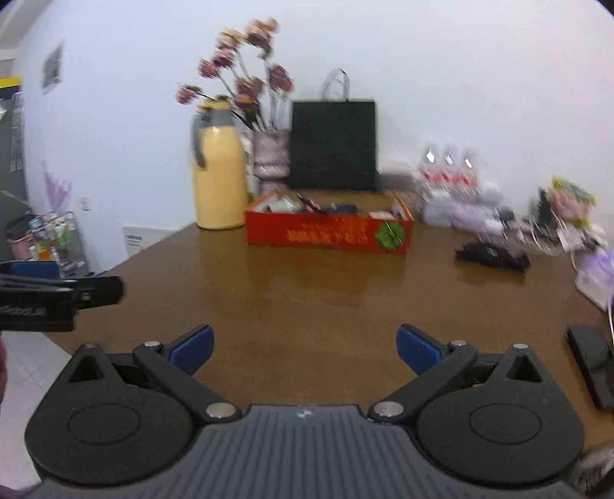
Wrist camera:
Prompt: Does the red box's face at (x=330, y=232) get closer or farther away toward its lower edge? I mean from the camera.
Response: Farther away

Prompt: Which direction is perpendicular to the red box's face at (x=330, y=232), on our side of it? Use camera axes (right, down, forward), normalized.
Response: x=-0.18, y=0.44, z=-0.88

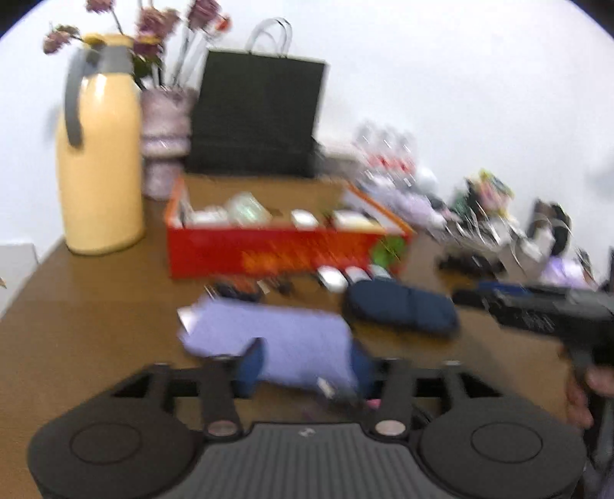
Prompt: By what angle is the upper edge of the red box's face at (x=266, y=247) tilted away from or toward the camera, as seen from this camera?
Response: 32 degrees toward

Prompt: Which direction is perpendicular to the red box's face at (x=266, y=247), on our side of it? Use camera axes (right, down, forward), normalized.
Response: x=0.31, y=0.52, z=-0.79

